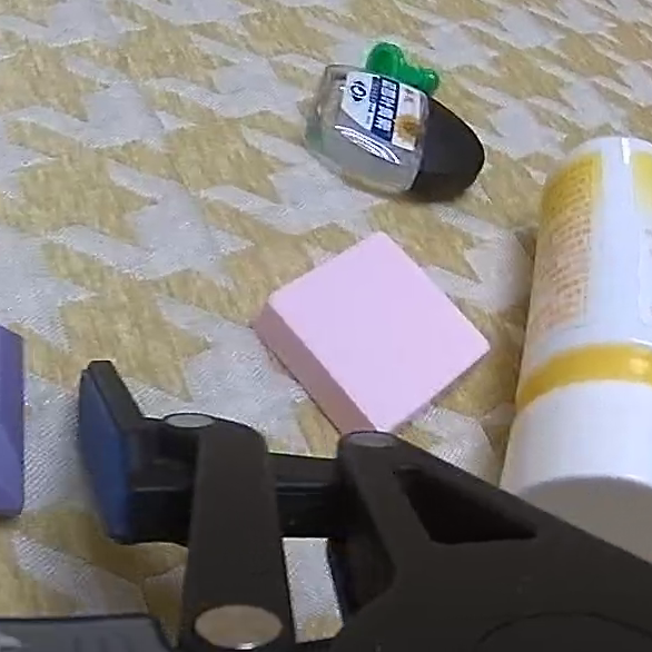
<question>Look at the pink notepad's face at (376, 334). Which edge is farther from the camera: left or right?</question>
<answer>Right.</answer>
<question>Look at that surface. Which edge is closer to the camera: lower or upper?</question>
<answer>Lower.</answer>
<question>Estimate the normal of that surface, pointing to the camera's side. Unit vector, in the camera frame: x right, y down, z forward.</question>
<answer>(0.31, -0.55, -0.78)</answer>
